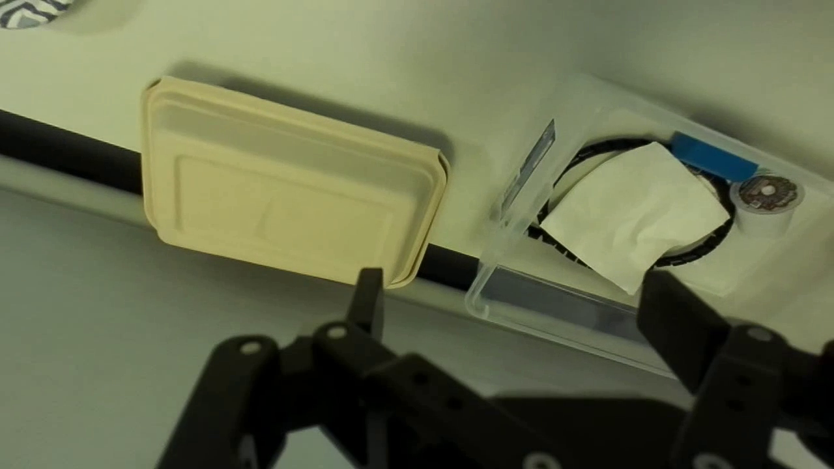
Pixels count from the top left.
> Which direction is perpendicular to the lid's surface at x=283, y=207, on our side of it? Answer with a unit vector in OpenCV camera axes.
[0.00, 0.62, -0.78]
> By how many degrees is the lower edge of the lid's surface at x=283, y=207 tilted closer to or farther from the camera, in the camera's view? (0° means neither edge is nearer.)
36 degrees farther from the camera
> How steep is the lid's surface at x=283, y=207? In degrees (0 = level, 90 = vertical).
3 degrees
